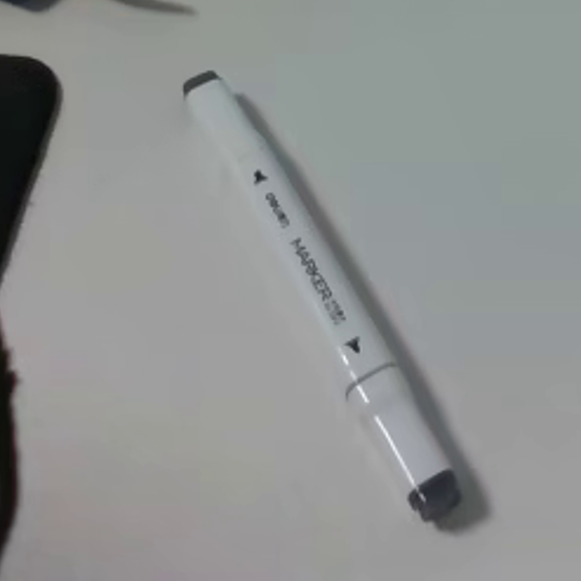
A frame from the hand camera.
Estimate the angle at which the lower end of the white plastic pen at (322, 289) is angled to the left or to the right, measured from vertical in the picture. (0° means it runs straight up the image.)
29° right
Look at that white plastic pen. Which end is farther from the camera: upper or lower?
upper
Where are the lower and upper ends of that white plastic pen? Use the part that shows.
(447, 514) and (201, 74)
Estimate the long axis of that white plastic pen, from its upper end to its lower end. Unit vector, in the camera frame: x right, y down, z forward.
x=0.43, y=0.77, z=-0.47
